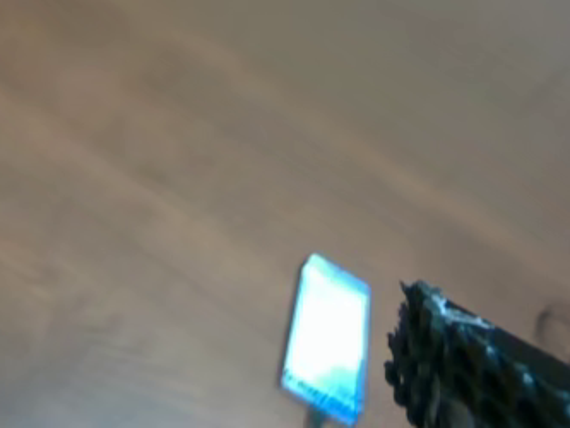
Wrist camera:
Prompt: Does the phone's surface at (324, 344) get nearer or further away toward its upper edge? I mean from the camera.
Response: further away

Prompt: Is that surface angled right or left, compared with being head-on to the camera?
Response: right

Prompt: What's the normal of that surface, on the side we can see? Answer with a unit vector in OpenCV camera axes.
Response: x=0.52, y=-0.61, z=-0.60

